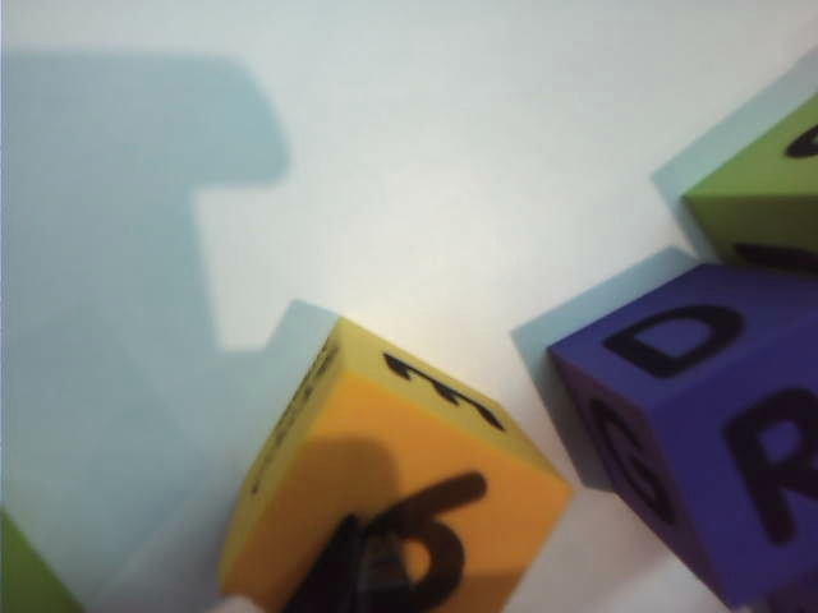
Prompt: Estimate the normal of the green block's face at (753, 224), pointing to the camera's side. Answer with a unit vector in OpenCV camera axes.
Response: x=-0.81, y=0.58, z=-0.01

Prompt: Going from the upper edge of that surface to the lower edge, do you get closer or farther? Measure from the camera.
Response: Farther

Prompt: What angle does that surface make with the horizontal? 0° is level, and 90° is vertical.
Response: 89°

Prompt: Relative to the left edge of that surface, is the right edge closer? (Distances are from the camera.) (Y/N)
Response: Y

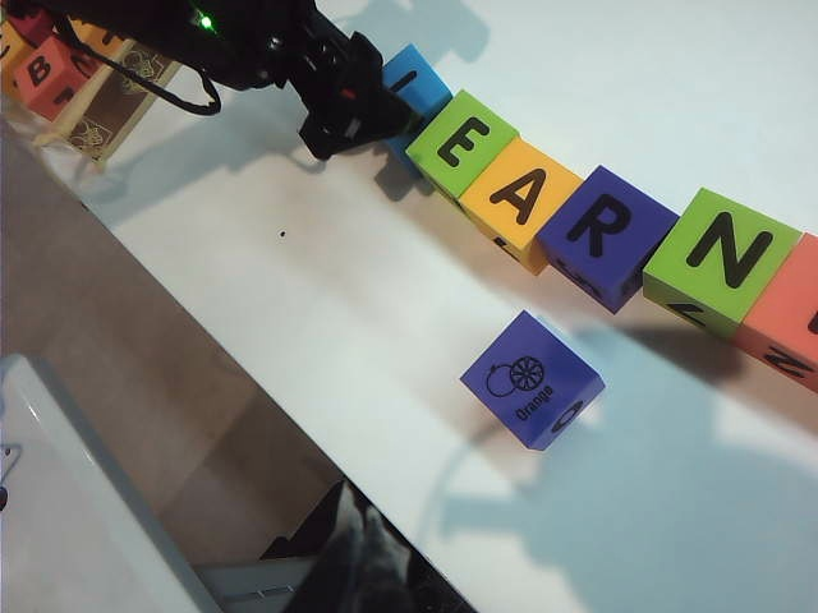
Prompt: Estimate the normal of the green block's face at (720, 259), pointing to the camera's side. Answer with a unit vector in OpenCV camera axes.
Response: x=-0.38, y=-0.23, z=-0.90

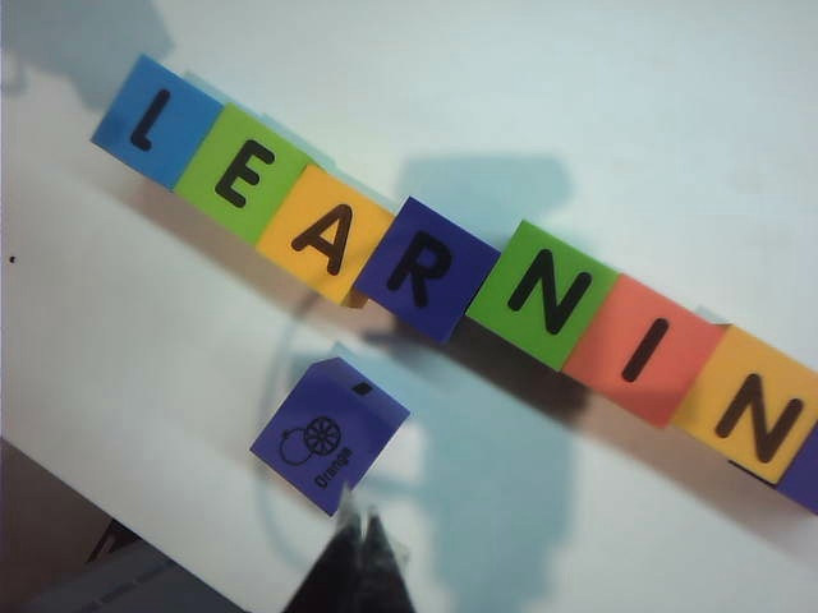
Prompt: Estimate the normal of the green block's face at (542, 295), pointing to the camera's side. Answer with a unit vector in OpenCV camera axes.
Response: x=-0.14, y=-0.01, z=-0.99

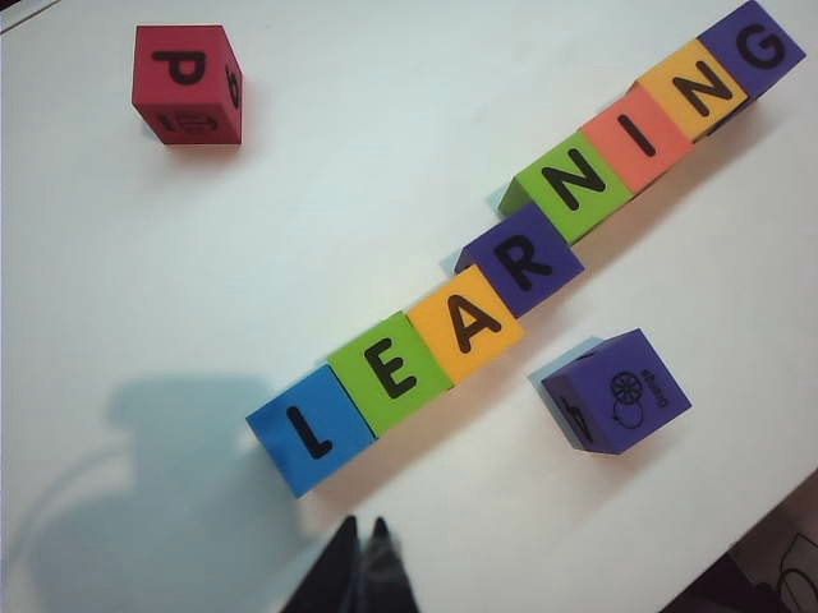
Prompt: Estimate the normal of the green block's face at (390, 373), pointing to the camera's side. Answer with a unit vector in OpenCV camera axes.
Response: x=0.06, y=-0.18, z=-0.98

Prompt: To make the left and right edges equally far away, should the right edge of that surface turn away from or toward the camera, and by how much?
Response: Turn it 2° toward the camera

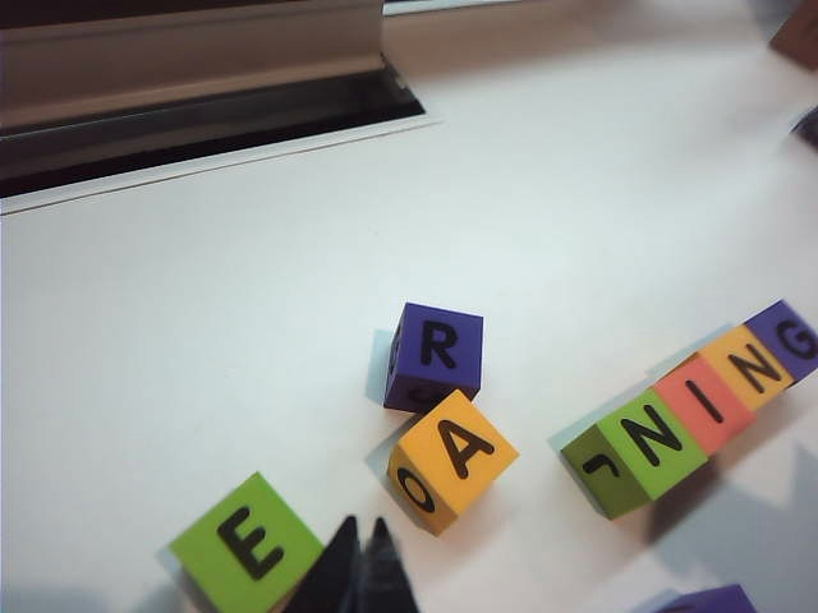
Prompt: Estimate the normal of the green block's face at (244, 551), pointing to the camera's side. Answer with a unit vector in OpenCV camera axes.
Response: x=0.19, y=-0.51, z=-0.84

